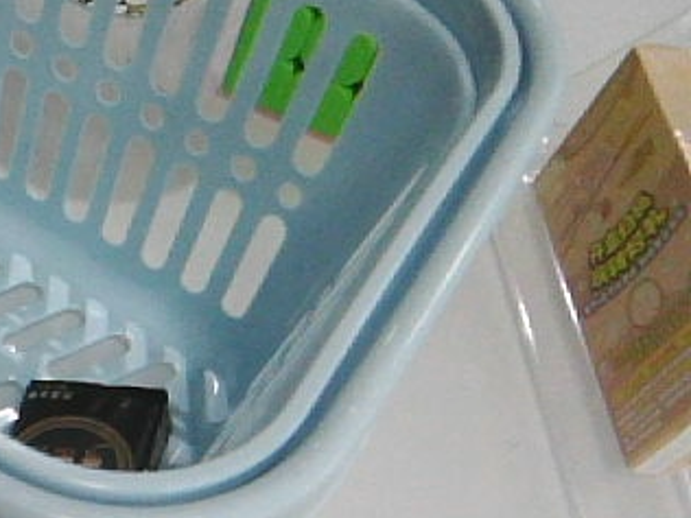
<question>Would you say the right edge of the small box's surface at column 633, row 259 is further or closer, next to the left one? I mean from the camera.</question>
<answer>Closer</answer>
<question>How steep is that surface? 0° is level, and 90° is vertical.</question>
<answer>89°</answer>
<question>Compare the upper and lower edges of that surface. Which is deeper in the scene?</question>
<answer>Upper</answer>
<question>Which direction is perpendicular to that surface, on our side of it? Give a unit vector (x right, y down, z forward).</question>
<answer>[-0.91, -0.09, -0.40]</answer>
